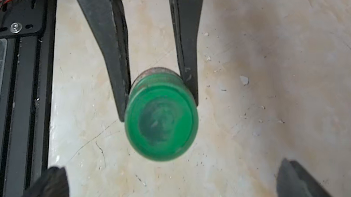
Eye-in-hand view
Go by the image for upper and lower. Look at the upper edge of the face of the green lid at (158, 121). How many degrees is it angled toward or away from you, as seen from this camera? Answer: 17° toward
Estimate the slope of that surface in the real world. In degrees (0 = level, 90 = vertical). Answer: 29°
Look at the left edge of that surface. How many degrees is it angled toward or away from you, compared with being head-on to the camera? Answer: 4° toward
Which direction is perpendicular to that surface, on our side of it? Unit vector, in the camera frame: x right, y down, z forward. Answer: [0.12, 0.23, -0.96]
